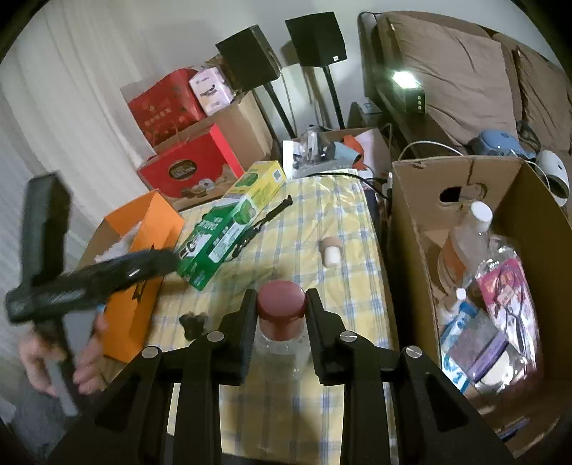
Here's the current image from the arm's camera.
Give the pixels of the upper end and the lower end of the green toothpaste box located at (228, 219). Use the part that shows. (277, 161) and (183, 279)
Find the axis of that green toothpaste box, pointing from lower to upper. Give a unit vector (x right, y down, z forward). [0.50, -0.76, 0.41]
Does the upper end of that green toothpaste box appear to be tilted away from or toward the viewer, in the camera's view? Away from the viewer
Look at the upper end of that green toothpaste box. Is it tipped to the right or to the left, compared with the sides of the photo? To the right
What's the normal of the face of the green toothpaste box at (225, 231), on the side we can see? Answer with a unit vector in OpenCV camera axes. [0.77, 0.18, -0.62]
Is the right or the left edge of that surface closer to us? The left edge
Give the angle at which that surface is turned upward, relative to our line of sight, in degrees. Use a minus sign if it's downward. -12
